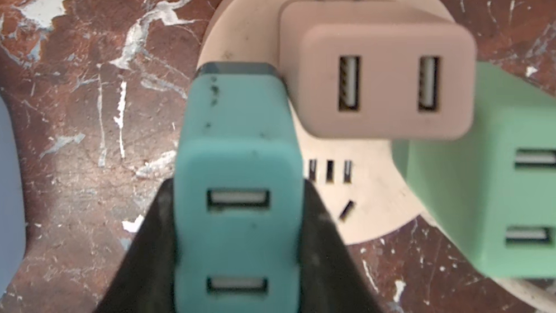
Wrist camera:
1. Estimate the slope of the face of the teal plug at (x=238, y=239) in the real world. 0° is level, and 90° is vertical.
2 degrees
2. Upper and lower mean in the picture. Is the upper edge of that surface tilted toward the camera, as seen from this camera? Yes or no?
Yes
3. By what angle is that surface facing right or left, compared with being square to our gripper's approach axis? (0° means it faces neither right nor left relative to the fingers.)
Left by 2 degrees
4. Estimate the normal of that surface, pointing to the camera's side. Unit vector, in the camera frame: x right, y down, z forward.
x=0.08, y=0.52, z=-0.85
